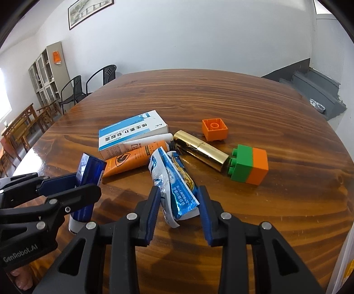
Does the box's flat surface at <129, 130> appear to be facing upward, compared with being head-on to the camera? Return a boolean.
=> True
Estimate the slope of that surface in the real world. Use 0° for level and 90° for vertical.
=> 1 degree
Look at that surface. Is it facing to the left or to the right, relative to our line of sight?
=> To the left
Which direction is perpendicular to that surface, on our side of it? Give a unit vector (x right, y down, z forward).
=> x=-0.08, y=-0.74, z=-0.67
